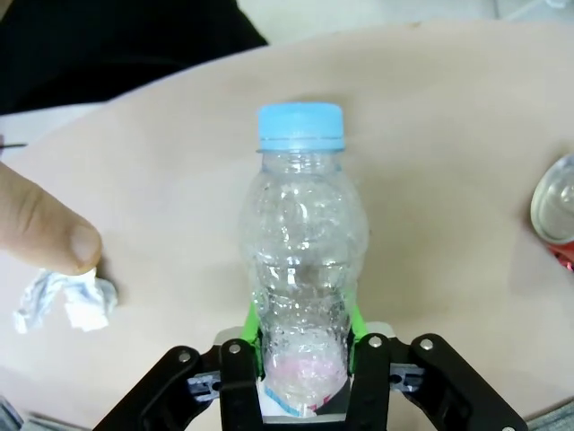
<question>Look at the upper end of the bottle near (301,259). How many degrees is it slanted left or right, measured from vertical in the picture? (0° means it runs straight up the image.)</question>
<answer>2 degrees left</answer>
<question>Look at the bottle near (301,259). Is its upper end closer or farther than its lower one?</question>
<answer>Closer</answer>
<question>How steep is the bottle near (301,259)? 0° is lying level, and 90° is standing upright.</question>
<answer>7 degrees</answer>
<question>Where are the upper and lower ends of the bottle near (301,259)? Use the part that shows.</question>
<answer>(293,103) and (307,416)</answer>
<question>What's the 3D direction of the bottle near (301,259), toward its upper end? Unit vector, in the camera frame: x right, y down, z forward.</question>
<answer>(-0.05, -0.99, -0.11)</answer>
